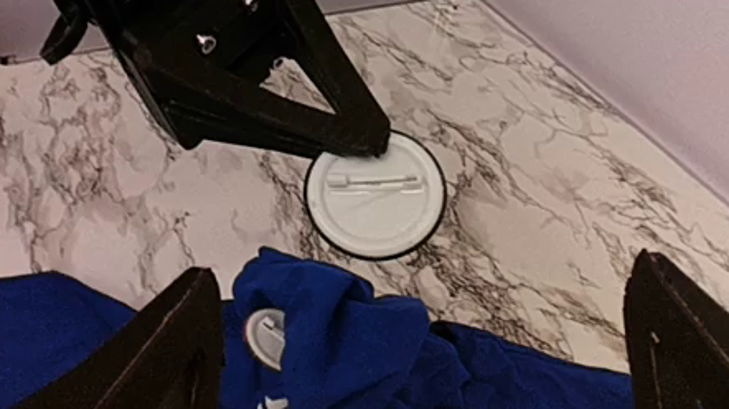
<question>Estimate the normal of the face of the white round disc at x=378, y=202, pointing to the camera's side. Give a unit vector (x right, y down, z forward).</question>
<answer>x=0.01, y=-0.30, z=-0.95</answer>
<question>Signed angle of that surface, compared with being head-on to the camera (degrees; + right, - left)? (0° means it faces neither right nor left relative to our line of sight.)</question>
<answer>2</answer>
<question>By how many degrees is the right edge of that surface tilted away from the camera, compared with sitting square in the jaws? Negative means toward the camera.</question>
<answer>5</answer>
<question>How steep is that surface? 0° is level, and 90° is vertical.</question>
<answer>25 degrees.</answer>
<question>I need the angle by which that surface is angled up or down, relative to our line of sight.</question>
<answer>Up by 18 degrees.</answer>
